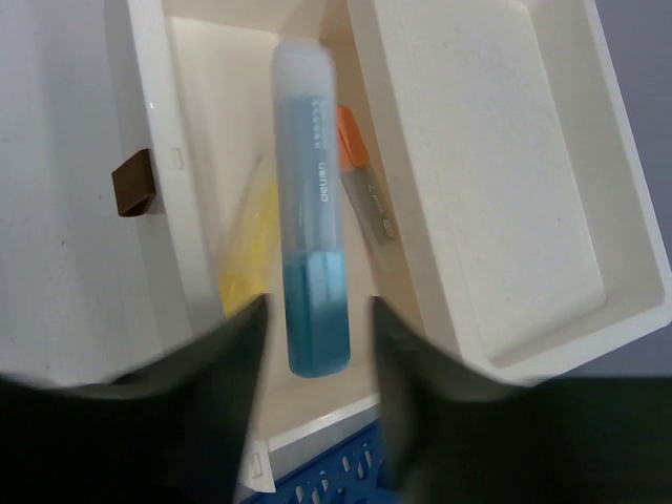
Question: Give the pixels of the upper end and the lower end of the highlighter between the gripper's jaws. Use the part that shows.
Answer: <303, 40> and <320, 376>

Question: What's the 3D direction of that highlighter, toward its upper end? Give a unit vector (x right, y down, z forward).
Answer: (-0.05, -1.00, 0.03)

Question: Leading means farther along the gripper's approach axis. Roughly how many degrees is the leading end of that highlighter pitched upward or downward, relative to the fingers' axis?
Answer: upward by 38°

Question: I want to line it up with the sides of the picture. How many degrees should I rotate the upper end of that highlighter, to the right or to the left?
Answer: turn it to the right by 3°

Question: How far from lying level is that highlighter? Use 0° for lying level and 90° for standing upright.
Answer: 8°

